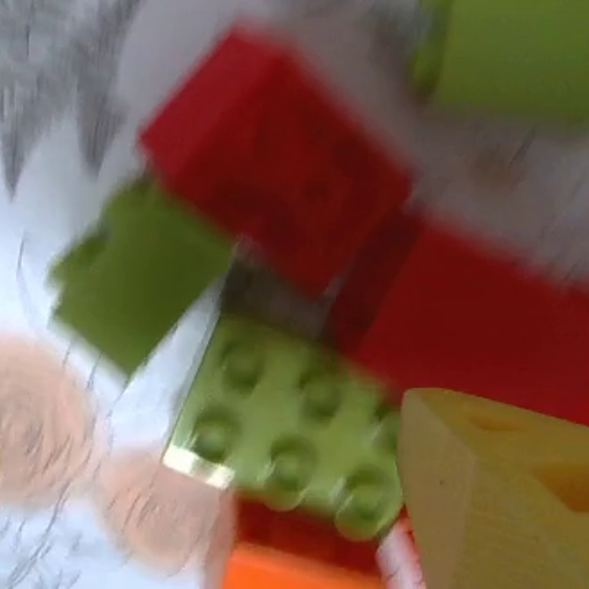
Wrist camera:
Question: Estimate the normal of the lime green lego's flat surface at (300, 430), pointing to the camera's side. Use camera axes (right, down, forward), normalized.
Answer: x=0.05, y=0.22, z=-0.97

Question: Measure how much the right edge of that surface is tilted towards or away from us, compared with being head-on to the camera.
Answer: Away from us by 3 degrees

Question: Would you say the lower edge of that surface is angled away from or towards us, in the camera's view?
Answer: Away from us

